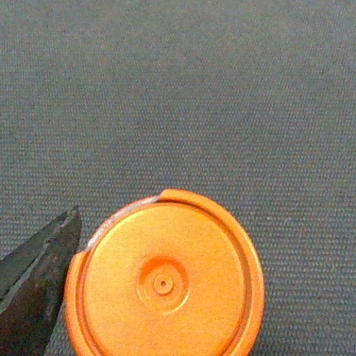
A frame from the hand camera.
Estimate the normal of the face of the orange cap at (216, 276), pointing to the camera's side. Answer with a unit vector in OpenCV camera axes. [-0.03, -0.37, -0.93]
